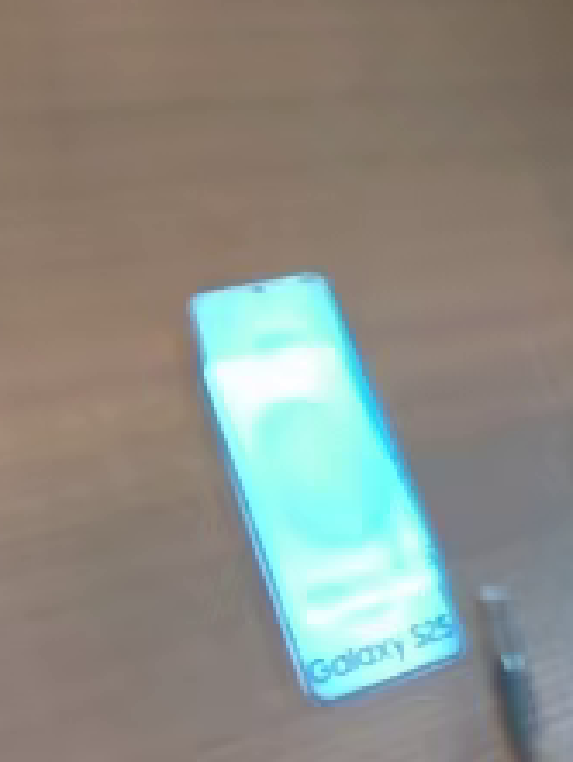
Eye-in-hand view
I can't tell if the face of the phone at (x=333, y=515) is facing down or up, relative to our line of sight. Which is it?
Up
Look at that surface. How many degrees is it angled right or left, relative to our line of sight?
23 deg right
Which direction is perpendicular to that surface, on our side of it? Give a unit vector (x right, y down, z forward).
[0.34, -0.41, -0.85]
